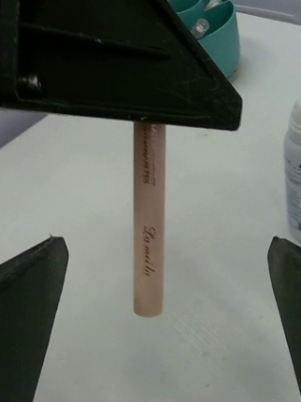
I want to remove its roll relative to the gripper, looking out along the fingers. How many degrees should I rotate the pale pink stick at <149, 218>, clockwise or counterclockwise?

Turn it 1° counterclockwise

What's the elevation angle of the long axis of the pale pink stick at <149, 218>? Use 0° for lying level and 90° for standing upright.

46°

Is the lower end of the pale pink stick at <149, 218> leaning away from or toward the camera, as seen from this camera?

Away from the camera

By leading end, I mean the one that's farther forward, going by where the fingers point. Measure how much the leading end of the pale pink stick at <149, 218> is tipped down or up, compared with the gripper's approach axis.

48° up

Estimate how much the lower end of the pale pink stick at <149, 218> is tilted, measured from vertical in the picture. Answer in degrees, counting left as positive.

0

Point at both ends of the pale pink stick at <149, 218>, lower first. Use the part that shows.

<149, 316> and <149, 122>

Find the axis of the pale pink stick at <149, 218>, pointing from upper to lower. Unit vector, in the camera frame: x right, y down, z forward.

x=0.00, y=0.99, z=0.15

